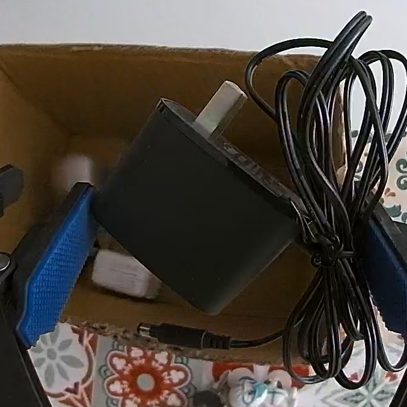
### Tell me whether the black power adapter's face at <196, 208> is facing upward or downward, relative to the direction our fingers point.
Upward

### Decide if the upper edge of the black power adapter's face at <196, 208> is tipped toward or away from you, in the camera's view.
Toward me

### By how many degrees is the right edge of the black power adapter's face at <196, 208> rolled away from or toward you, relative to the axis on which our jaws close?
Toward me by 14 degrees

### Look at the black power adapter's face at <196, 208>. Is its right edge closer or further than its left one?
Closer

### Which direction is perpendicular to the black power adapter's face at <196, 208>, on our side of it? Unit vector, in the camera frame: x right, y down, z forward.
(-0.29, 0.27, -0.92)

